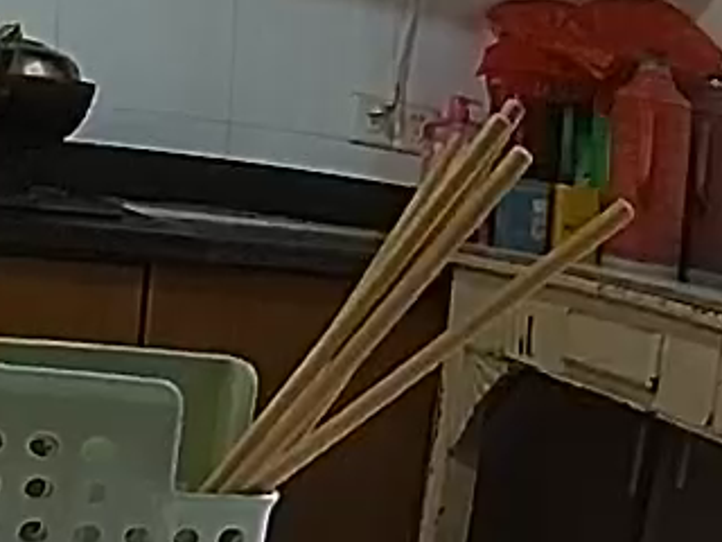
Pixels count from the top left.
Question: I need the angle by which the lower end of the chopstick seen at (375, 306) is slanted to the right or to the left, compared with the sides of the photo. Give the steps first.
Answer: Ends: lower (221, 499); upper (522, 111)
Result: to the left by 38 deg

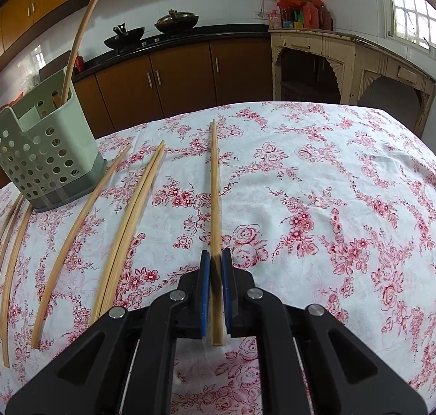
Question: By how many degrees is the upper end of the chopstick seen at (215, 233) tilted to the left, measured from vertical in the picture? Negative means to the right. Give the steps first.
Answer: Ends: upper (214, 119); lower (217, 345)
Result: 1

